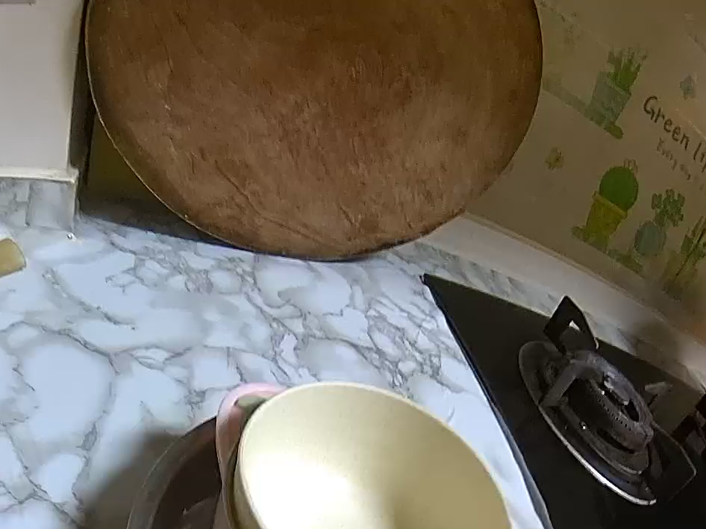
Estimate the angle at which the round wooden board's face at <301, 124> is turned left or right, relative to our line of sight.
right by 19 degrees
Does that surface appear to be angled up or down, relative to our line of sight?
down
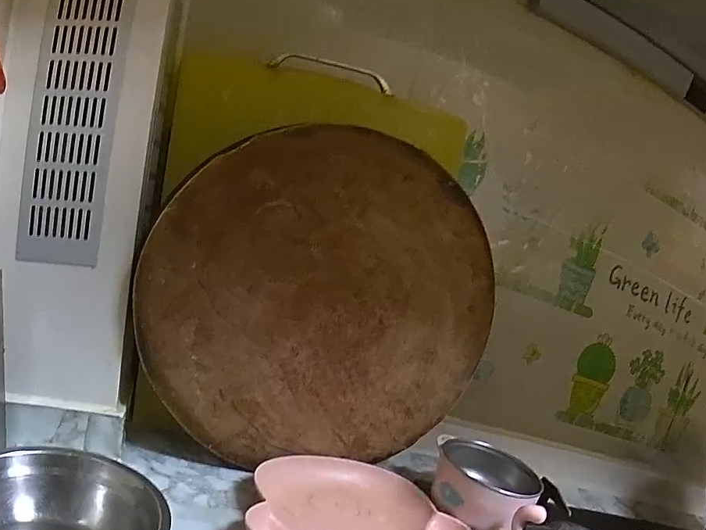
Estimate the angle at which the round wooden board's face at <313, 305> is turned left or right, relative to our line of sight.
right by 17 degrees
